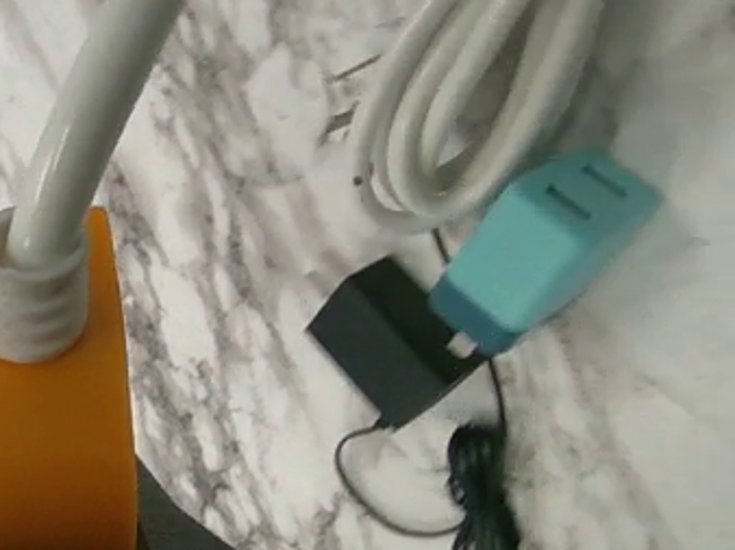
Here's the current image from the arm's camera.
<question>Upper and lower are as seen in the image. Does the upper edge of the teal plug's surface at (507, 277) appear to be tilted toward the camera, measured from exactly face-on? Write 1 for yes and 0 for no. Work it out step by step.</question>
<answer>Normal (right, down, forward): (-0.67, 0.19, -0.72)
Result: 1</answer>
